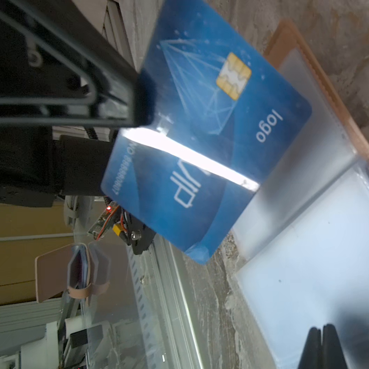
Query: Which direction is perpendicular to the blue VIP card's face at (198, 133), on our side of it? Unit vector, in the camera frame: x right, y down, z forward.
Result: [-0.55, 0.35, -0.76]
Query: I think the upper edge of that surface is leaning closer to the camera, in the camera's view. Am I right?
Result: yes
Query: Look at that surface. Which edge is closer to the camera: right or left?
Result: right
